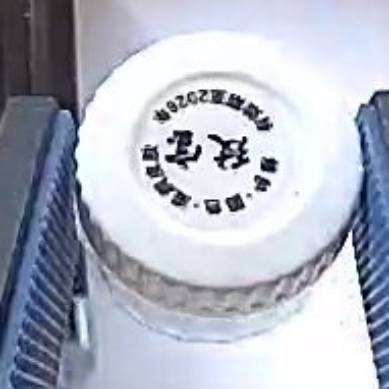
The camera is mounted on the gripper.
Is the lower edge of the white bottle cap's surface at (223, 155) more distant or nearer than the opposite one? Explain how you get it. Normal (right, down, forward): x=0.02, y=-0.35, z=-0.94
Result: nearer
